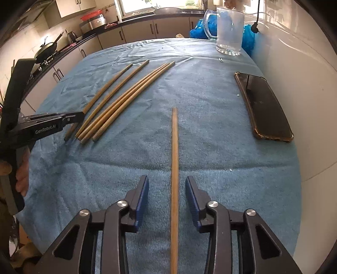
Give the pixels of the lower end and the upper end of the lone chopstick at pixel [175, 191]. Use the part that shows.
[173, 273] and [173, 107]
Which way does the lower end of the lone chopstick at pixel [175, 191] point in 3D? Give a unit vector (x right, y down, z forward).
(-0.01, 0.84, -0.55)
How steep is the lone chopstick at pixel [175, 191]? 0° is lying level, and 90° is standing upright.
1 degree.
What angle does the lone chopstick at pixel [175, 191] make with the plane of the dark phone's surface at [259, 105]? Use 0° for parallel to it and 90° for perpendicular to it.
1 degree.
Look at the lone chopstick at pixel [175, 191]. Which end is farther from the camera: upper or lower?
The upper end.
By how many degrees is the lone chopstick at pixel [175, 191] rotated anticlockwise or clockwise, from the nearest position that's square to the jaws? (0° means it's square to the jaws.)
Clockwise by 1 degree.
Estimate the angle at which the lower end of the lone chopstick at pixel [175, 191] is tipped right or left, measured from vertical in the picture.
0 degrees.
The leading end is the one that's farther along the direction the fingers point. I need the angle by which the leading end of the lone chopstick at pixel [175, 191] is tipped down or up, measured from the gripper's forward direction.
Up by 46 degrees.
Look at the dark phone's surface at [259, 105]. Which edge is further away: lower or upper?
The upper edge.
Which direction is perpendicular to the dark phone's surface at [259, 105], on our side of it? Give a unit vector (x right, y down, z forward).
(-0.16, -0.52, -0.84)
